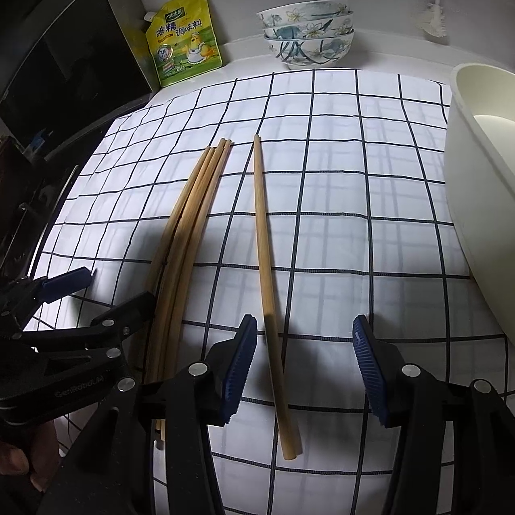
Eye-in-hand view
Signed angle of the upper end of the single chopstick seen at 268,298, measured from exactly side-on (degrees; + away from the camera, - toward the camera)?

27

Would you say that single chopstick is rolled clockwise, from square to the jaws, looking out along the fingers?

no

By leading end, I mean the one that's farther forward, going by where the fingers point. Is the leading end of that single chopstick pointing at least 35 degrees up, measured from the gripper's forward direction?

yes

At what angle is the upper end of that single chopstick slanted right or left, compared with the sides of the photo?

6 degrees left

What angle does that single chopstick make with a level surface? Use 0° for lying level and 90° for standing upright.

0 degrees

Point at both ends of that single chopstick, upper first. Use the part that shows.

257,134 and 290,460

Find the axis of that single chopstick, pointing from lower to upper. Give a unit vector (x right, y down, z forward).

[-0.06, -0.90, 0.44]

